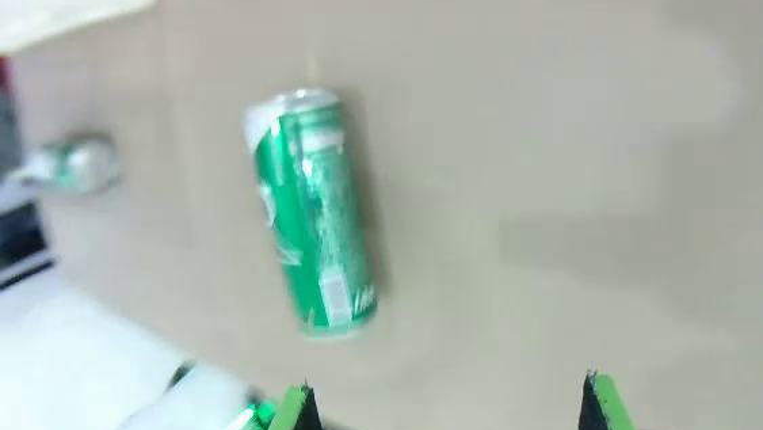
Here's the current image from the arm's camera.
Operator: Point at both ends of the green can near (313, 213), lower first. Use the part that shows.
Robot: (343, 333) and (286, 92)
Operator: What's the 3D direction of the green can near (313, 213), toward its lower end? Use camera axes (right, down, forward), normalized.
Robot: [0.18, 0.93, 0.30]
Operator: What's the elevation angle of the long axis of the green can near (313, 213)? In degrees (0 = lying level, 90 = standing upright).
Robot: 1 deg
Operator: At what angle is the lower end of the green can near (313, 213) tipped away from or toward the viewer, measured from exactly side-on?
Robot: Away from the viewer by 17 deg
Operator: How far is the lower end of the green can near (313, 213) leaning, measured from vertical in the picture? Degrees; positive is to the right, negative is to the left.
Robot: 13
